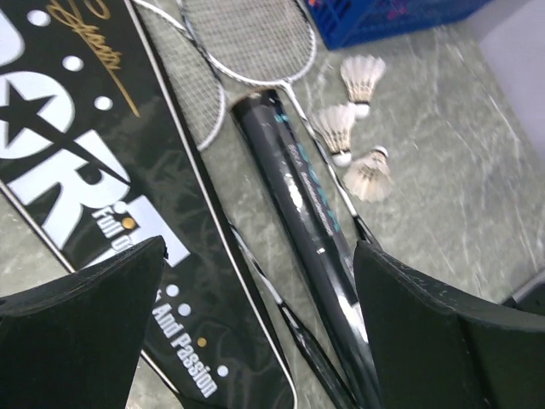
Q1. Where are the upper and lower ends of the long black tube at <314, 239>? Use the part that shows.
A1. <255, 90> and <379, 408>

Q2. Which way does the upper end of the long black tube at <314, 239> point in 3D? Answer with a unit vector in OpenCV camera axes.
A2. (-0.36, -0.93, 0.09)

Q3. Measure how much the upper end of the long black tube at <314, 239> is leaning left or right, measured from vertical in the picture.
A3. 21° left.

